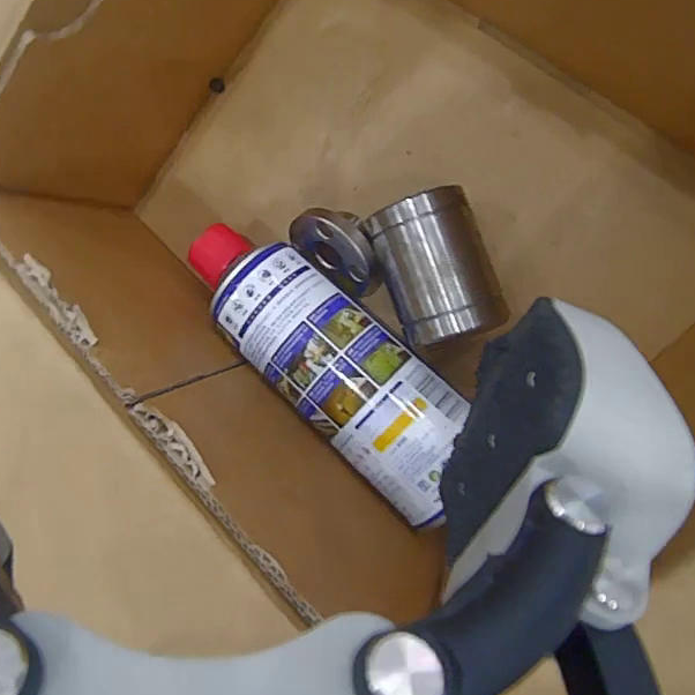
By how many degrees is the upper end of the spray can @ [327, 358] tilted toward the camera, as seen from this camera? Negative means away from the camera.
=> -8
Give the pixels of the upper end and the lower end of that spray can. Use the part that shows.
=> [202, 233] and [465, 497]
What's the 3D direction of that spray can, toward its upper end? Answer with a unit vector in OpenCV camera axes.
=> [-0.71, -0.70, 0.12]
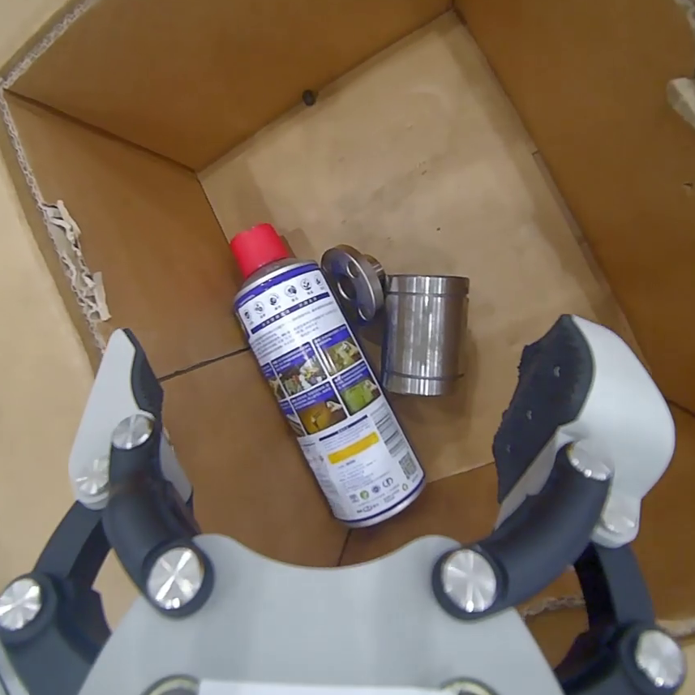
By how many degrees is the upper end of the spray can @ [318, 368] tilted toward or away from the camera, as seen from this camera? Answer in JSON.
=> {"direction": "toward", "degrees": 2}
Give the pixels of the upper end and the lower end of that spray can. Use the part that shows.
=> [250, 227] and [391, 518]
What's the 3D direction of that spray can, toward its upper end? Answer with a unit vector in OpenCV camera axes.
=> [-0.44, -0.90, -0.01]
